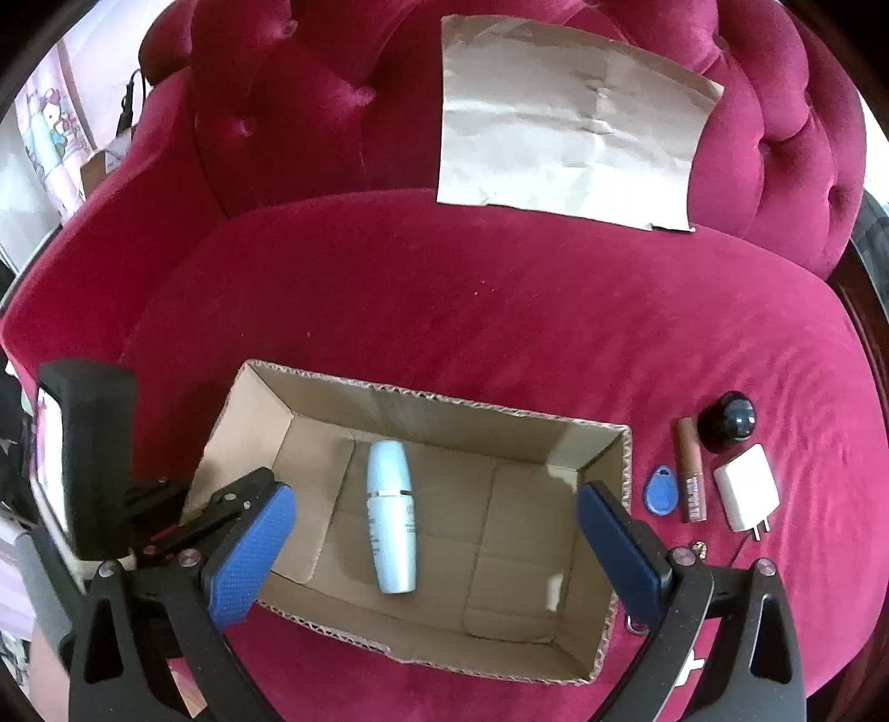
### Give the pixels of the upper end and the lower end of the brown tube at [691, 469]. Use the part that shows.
[683, 418] and [695, 522]

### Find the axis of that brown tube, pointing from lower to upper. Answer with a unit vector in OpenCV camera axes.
(0.08, -0.85, 0.52)

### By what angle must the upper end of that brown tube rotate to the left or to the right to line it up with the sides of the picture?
Turn it 7° to the right

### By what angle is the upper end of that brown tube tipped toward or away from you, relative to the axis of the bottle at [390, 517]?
9° away from me

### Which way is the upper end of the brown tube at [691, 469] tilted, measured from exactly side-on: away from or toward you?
Away from me

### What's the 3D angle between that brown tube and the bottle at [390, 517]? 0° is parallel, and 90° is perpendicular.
11°

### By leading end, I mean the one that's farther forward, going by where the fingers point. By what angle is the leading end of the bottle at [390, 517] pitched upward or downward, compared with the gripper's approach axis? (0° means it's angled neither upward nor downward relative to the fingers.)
50° upward

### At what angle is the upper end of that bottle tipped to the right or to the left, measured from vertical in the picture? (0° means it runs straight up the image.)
4° to the left

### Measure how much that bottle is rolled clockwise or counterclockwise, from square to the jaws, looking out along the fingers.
7° counterclockwise

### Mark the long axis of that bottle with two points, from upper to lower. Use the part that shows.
[386, 440] and [397, 593]

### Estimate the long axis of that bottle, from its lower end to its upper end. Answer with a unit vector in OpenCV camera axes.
(-0.10, -0.87, 0.49)

